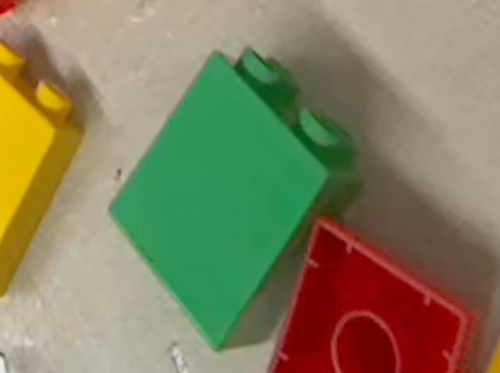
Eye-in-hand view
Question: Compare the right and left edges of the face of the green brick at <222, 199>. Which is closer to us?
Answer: right

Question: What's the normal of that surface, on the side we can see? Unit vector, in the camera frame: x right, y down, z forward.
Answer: [-0.28, -0.02, -0.96]

